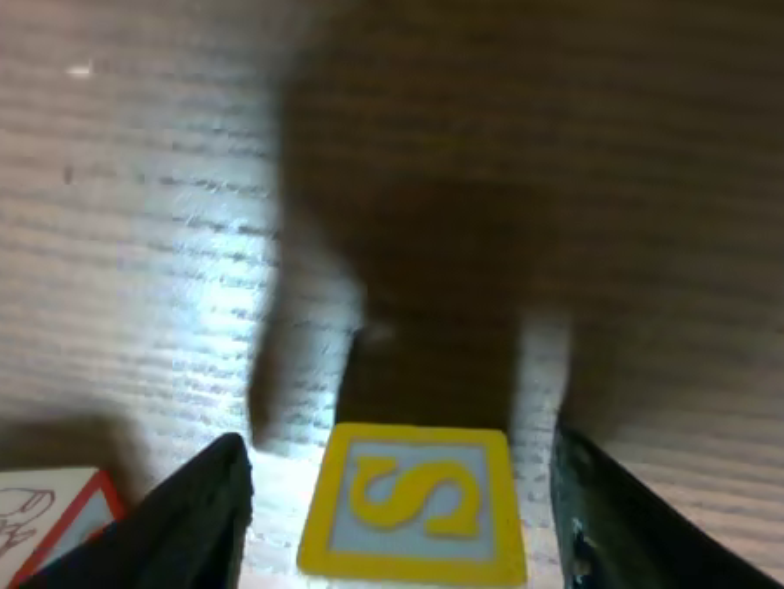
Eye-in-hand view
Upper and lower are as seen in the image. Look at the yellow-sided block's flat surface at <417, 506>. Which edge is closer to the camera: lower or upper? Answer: the lower edge
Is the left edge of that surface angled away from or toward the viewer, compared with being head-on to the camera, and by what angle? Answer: 0°
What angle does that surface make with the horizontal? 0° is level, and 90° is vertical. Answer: 79°
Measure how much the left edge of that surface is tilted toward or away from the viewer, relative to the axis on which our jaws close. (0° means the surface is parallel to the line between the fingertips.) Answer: 2° away from the viewer
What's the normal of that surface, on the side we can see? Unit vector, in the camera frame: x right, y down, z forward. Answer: (-0.03, -0.81, -0.59)
